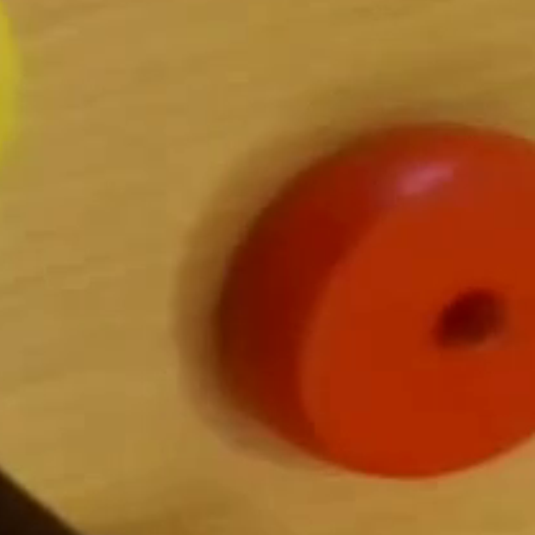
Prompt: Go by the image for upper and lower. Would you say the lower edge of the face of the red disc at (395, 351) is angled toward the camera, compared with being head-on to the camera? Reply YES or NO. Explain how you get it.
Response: Normal (right, down, forward): x=0.64, y=0.37, z=-0.67
Result: NO

